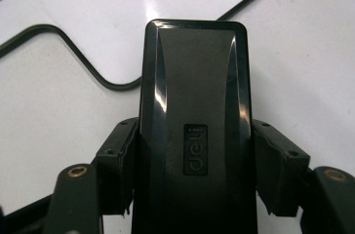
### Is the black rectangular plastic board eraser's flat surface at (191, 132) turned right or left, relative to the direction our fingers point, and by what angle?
0°

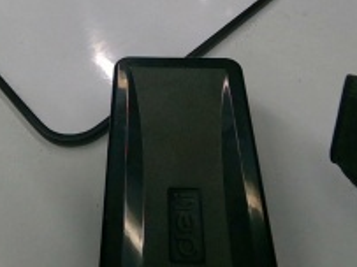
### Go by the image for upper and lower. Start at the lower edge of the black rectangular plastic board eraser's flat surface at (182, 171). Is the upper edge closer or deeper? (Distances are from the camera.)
deeper

